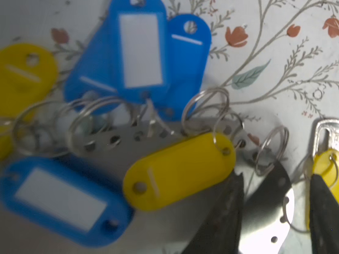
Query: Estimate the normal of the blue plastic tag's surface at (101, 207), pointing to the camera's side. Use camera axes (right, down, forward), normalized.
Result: (-0.29, 0.27, -0.92)
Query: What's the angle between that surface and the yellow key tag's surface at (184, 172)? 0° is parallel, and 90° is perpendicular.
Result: 6°
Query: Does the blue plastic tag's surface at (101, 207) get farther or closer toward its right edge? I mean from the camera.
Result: Closer
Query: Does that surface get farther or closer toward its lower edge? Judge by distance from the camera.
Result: Farther
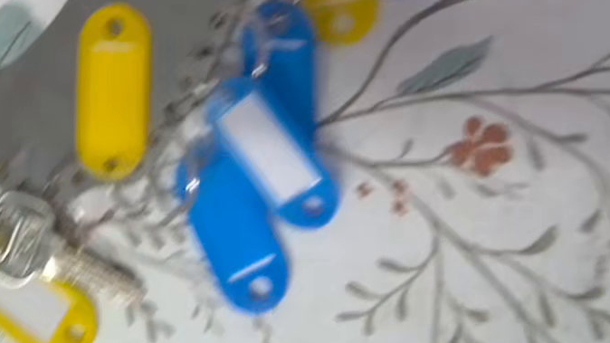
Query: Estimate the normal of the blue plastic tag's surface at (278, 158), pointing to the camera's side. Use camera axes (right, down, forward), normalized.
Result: (-0.13, 0.42, -0.90)
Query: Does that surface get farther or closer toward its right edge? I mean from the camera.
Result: Closer
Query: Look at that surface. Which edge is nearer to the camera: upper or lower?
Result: Upper
